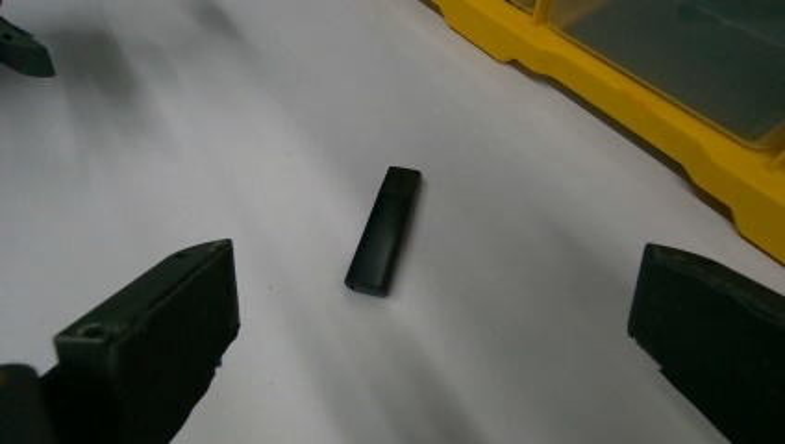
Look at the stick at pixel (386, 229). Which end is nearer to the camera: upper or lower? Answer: Lower
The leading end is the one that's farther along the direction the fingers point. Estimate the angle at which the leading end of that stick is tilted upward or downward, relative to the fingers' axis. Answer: 41° up
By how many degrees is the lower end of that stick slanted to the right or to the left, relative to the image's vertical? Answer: 20° left
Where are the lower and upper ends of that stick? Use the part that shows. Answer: (362, 292) and (409, 167)
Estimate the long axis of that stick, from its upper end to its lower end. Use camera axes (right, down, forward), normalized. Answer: [-0.30, 0.82, -0.49]
